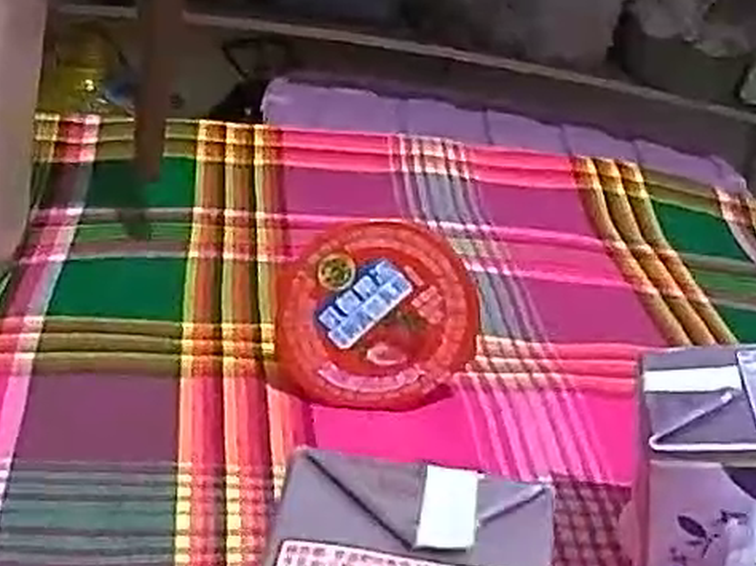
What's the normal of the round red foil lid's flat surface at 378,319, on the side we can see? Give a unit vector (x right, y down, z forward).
x=0.14, y=0.12, z=-0.98
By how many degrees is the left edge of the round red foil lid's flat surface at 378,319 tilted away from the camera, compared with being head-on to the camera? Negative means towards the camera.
-8
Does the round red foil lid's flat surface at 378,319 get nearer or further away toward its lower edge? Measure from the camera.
Further away
